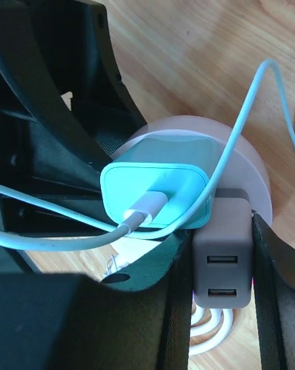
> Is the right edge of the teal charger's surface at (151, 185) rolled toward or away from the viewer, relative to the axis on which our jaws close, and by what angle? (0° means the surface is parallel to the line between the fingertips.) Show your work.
Normal (right, down, forward): (-0.33, 0.36, -0.87)
Line between the fingertips: (0.97, 0.00, -0.26)
Result: 5° toward
